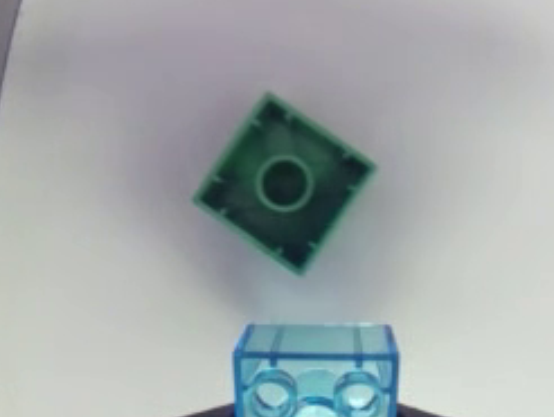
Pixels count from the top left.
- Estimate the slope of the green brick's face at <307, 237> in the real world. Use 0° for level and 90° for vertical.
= 1 degree.
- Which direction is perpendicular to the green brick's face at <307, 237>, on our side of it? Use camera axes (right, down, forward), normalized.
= x=-0.10, y=-0.01, z=-1.00
